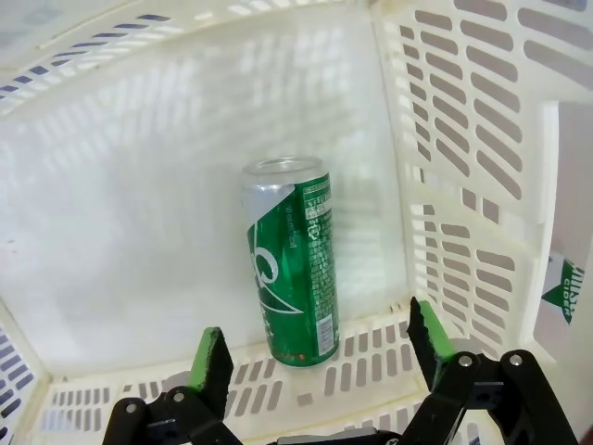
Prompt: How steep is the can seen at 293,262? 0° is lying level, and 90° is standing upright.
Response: 0 degrees

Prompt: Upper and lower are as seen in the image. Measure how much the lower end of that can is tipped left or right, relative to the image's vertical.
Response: Right by 6 degrees

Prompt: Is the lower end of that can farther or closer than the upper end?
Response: Farther

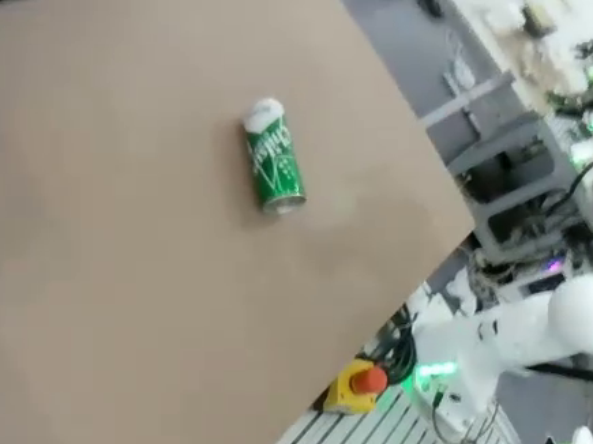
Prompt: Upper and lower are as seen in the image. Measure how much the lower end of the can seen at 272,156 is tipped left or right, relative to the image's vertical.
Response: Right by 14 degrees

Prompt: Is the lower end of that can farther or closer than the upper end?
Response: Closer

